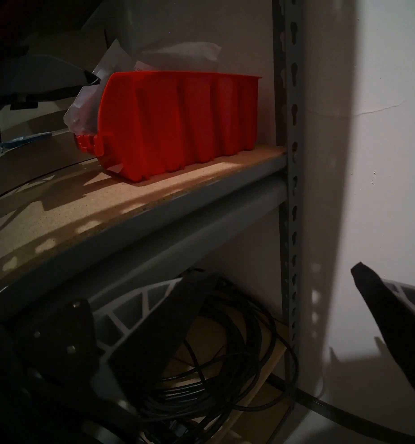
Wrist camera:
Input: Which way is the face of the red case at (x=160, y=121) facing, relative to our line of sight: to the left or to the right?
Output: right
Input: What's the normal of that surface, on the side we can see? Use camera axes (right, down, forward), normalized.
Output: x=0.65, y=0.37, z=-0.67
